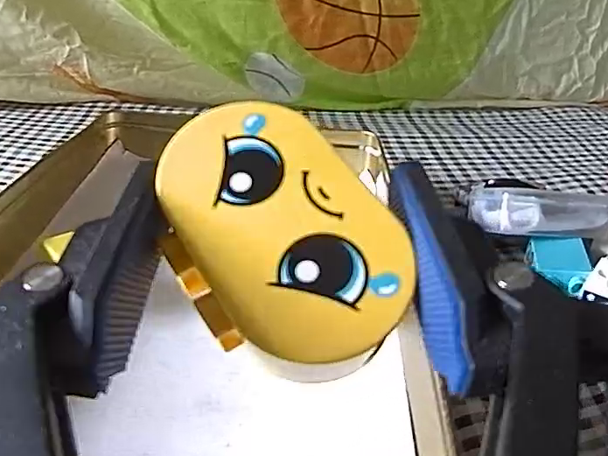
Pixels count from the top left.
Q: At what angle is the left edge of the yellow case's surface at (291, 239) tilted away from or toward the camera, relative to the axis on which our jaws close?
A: 3 deg away
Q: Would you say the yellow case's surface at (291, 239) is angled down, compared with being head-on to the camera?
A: No
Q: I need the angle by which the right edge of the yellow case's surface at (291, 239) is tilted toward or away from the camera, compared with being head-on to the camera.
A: 1 deg toward
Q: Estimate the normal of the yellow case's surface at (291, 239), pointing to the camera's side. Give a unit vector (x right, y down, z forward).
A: [0.00, -0.37, -0.93]
